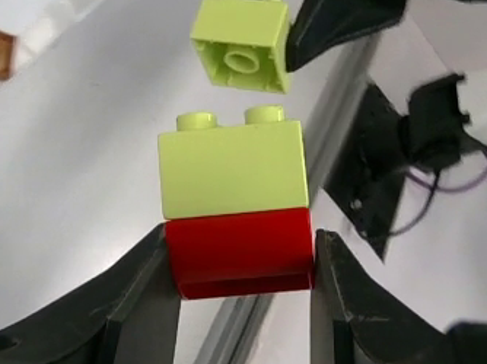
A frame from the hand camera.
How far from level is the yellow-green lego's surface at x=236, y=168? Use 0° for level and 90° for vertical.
50 degrees.

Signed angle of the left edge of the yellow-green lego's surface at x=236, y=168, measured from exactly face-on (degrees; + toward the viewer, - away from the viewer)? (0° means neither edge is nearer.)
-6

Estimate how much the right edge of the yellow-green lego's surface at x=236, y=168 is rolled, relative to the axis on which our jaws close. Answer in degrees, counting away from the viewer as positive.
-3

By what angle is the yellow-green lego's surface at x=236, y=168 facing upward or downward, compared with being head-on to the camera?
Up by 2 degrees.

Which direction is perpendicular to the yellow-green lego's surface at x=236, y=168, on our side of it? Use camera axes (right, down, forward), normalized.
x=-0.09, y=-0.01, z=-1.00

